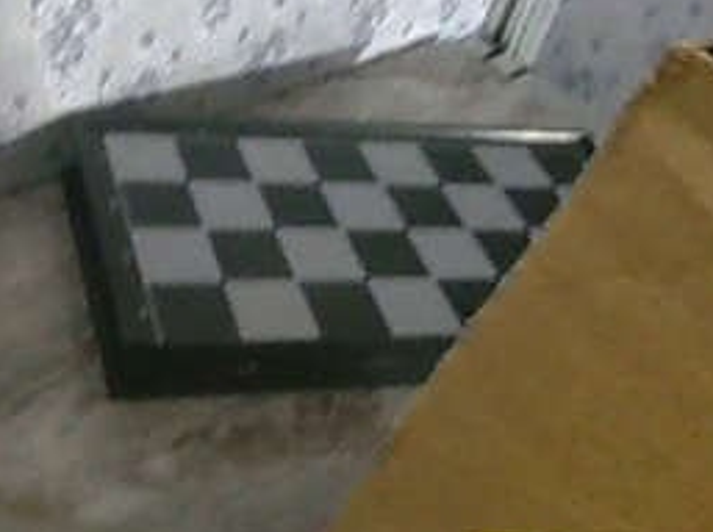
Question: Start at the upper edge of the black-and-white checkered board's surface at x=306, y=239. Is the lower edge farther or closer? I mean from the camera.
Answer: closer

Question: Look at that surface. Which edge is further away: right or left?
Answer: right

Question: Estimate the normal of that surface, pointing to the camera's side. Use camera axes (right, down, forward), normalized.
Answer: (0.29, -0.73, -0.62)

